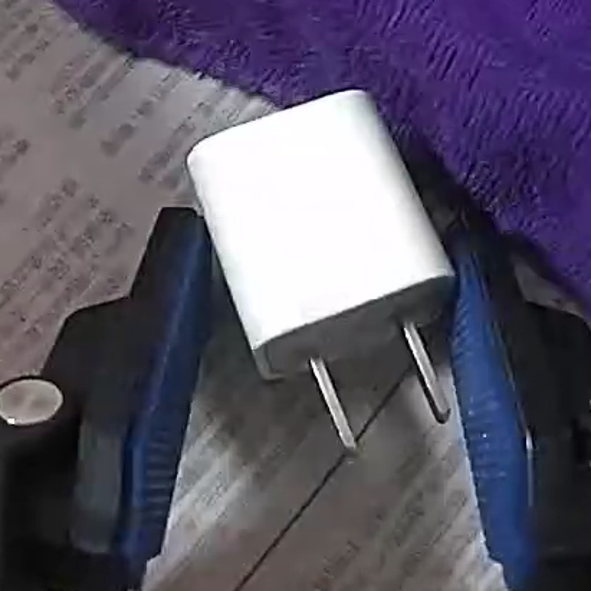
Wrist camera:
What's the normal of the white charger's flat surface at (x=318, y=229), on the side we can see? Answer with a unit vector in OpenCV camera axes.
[-0.10, -0.30, -0.95]
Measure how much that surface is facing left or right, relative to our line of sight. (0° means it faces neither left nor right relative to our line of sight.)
left by 5 degrees
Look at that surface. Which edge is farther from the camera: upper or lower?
the upper edge
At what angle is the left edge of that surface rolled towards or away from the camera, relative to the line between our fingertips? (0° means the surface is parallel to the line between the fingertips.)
away from the camera by 4 degrees
